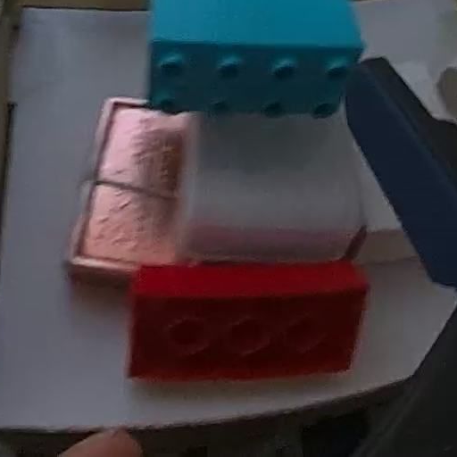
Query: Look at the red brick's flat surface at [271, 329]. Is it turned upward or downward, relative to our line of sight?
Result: down
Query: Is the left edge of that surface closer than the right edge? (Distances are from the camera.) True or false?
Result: true
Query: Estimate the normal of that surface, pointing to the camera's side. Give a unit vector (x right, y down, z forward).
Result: (0.09, 0.40, -0.91)
